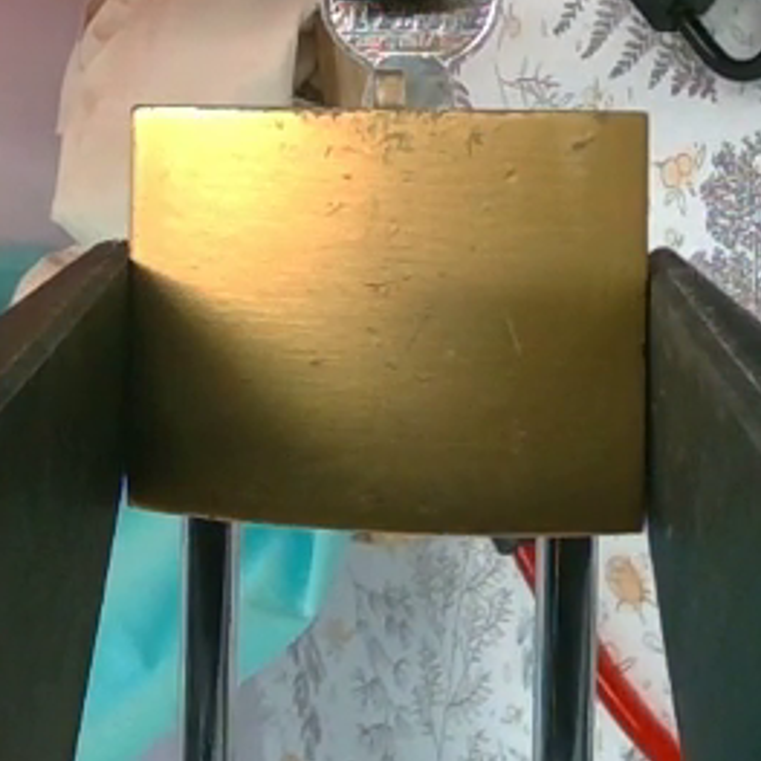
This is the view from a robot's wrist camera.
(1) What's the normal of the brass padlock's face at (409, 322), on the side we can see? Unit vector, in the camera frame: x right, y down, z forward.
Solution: [-0.13, 0.14, -0.98]
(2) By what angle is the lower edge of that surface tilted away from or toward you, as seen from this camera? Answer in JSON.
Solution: {"direction": "away", "degrees": 5}
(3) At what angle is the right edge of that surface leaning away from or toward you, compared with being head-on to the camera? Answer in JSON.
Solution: {"direction": "toward", "degrees": 6}
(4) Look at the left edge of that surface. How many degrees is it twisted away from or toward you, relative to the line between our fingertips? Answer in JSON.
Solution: {"direction": "away", "degrees": 6}
